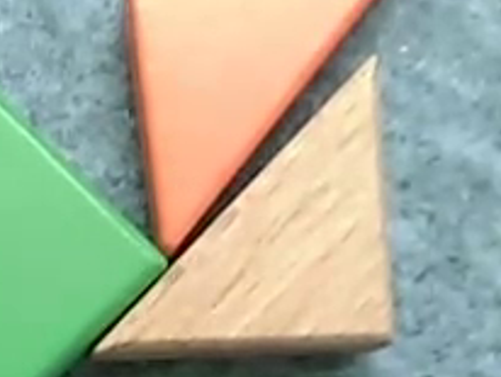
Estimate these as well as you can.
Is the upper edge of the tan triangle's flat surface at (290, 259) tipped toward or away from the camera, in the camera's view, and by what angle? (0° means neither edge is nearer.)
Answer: away from the camera by 16°
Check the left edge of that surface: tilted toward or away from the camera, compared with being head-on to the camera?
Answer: toward the camera
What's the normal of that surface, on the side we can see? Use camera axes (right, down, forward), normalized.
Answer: [0.20, -0.32, -0.93]
